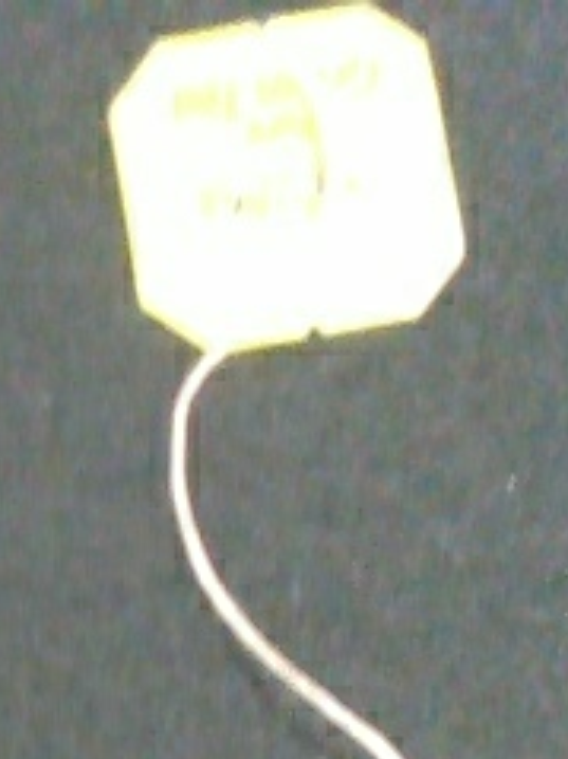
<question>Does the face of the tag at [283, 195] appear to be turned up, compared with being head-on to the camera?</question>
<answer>yes</answer>
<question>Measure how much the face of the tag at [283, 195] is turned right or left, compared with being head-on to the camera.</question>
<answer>right by 15 degrees</answer>
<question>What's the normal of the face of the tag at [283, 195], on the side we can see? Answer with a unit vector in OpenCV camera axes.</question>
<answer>x=0.25, y=-0.19, z=-0.95</answer>
